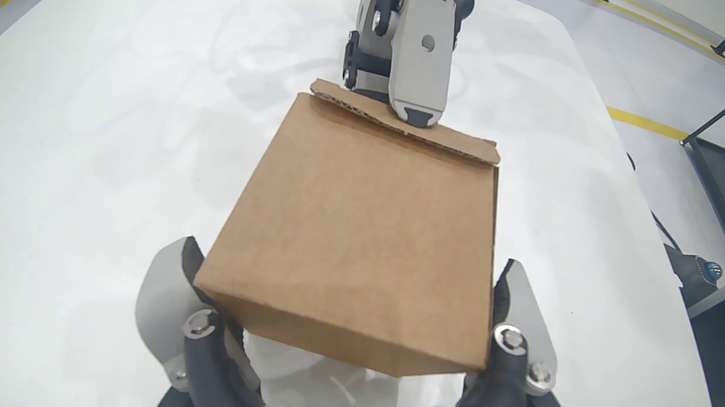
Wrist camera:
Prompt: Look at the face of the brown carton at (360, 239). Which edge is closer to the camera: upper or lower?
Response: lower

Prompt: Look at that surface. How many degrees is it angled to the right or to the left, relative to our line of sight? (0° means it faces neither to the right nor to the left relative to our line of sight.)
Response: right by 12°

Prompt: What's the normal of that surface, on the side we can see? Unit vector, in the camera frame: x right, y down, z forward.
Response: [0.20, -0.54, -0.82]

